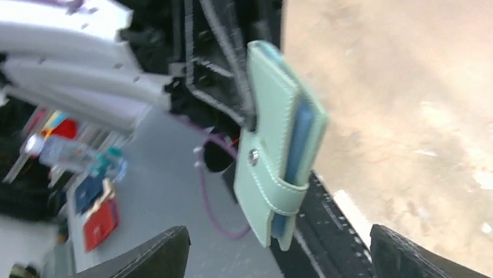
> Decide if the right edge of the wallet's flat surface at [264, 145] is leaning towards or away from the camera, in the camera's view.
towards
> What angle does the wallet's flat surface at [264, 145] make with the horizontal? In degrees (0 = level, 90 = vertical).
35°
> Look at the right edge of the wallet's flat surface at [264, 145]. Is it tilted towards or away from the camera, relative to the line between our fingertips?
towards
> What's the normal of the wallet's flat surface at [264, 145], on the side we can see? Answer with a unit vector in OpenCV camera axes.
[-0.94, 0.04, -0.33]
